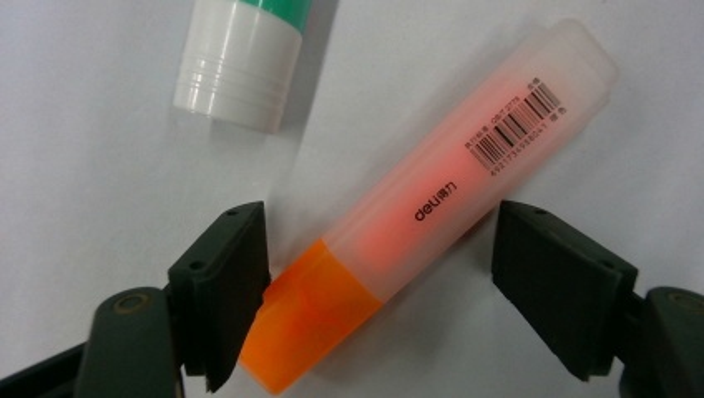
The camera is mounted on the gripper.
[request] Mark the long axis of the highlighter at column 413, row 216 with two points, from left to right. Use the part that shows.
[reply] column 244, row 368 and column 603, row 43
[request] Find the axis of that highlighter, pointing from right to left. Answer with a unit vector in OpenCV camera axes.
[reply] (-0.72, 0.68, 0.11)
